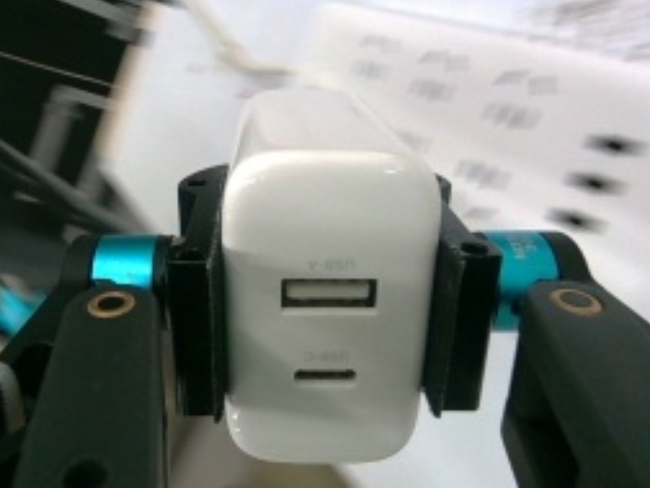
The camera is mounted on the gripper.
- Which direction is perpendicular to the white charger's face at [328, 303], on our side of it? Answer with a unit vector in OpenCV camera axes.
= [0.10, 0.39, -0.92]
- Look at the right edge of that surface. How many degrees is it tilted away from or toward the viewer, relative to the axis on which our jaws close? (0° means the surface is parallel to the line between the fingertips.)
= 2 degrees toward the viewer
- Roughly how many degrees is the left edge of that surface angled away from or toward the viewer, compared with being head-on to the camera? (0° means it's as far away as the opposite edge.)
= 7 degrees toward the viewer
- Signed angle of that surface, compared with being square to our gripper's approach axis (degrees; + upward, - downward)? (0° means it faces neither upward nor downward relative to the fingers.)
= 2
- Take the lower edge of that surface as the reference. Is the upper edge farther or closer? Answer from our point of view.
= closer
